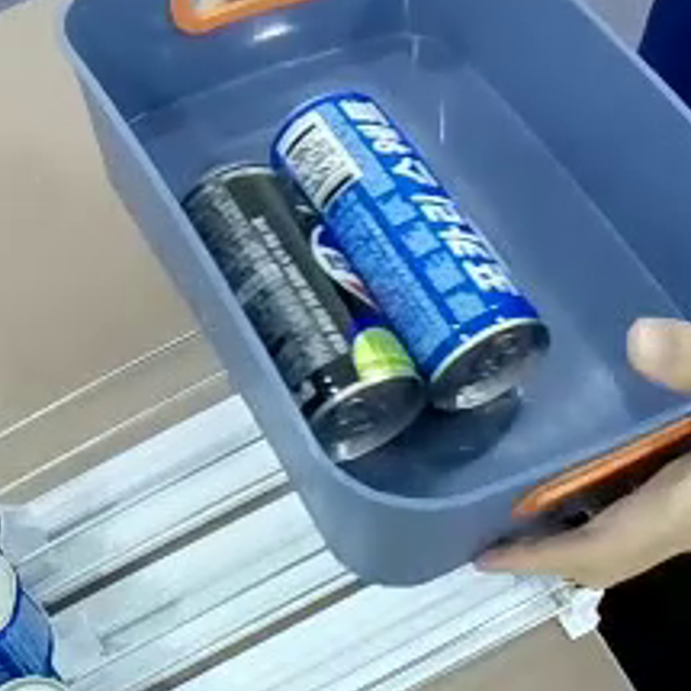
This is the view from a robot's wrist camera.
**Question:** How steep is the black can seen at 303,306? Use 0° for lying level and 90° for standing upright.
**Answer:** 1°

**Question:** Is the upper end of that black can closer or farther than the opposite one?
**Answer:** Farther

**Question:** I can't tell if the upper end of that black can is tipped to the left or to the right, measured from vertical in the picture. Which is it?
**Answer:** Left

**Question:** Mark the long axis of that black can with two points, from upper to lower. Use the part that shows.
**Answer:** 214,172 and 387,442

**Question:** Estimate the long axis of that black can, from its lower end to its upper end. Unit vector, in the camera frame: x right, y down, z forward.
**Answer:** [-0.45, -0.73, 0.50]

